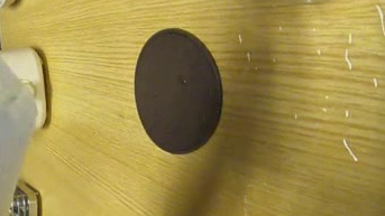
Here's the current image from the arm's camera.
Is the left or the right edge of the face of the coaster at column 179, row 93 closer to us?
right

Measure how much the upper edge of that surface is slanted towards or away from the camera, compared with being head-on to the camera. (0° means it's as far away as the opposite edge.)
6° towards

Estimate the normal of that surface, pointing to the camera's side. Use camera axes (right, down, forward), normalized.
x=-0.69, y=0.10, z=-0.72

